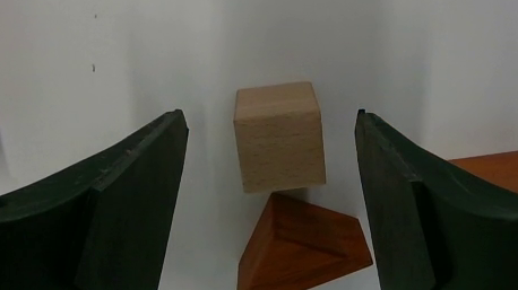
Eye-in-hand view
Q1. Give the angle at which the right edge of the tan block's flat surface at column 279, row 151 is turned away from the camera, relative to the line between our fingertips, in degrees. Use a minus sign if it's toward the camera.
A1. 2

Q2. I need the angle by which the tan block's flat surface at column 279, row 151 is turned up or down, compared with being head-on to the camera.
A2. 27 degrees down

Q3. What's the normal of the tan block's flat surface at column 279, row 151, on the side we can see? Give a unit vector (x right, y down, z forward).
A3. x=-0.02, y=0.44, z=-0.90

